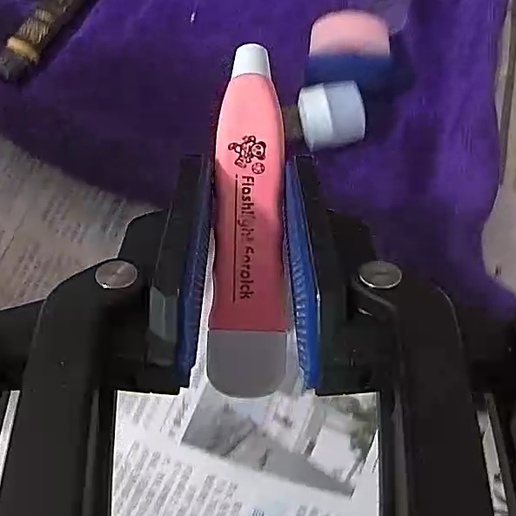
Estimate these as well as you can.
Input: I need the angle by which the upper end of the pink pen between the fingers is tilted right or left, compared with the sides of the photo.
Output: right by 1°
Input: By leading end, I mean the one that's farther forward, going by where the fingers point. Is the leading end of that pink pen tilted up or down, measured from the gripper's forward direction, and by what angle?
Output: up by 35°
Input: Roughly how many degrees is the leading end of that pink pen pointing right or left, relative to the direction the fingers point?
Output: right by 1°
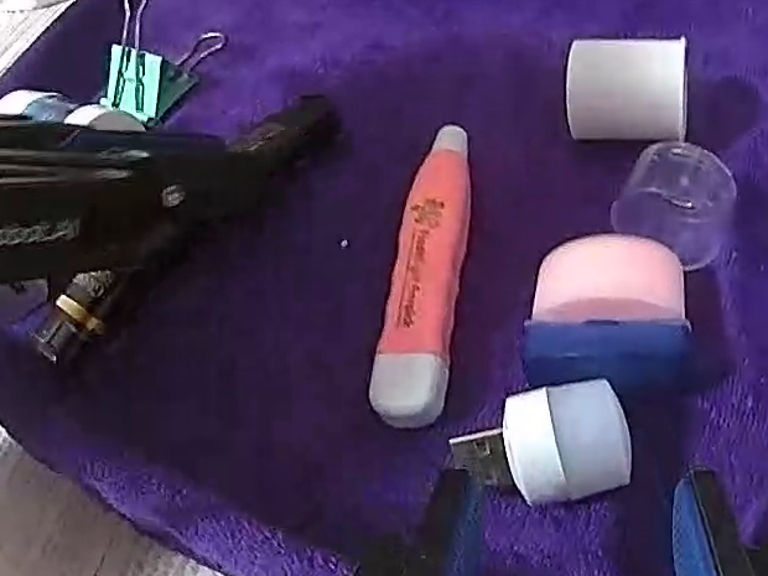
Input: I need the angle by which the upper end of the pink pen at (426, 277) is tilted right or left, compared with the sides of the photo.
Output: right by 10°
